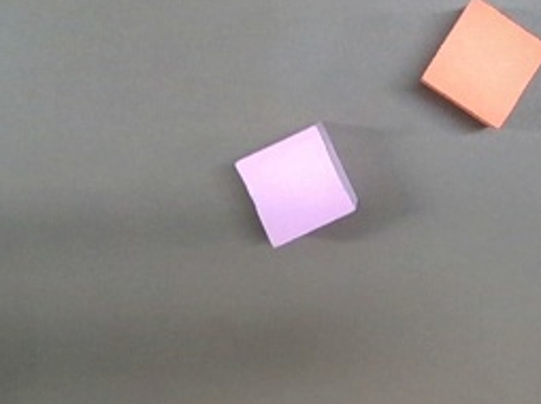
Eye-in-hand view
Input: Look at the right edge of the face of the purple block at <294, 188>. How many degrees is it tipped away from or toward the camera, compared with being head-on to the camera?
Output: Toward the camera by 8 deg
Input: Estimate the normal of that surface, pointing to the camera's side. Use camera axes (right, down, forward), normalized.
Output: x=-0.16, y=0.12, z=-0.98
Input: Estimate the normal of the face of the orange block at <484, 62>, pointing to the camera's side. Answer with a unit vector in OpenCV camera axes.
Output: x=-0.17, y=0.13, z=-0.98
